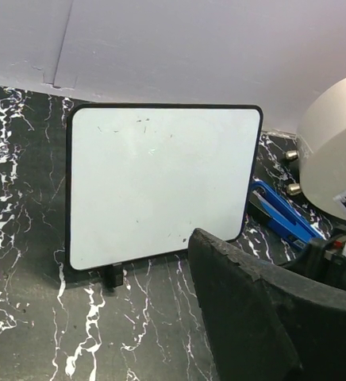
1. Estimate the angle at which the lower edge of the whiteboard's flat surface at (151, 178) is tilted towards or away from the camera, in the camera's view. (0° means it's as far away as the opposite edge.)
away by 18°
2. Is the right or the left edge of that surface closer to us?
left
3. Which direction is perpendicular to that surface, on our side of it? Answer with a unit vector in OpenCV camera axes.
x=0.59, y=0.29, z=-0.75
